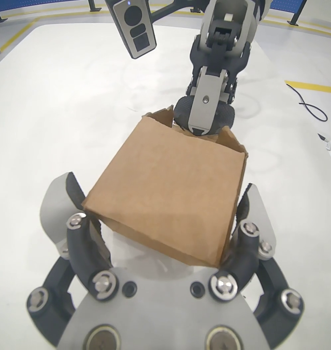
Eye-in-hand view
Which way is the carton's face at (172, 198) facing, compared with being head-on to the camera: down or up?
up
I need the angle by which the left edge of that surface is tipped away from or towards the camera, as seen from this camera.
towards by 5°
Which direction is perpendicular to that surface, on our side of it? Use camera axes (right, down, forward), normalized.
[0.04, -0.45, -0.89]
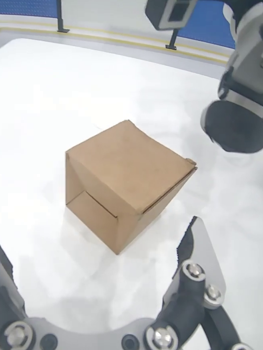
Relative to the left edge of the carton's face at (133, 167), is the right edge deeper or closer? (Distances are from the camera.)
deeper
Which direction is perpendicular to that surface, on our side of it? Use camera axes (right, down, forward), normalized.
[0.25, -0.66, -0.71]
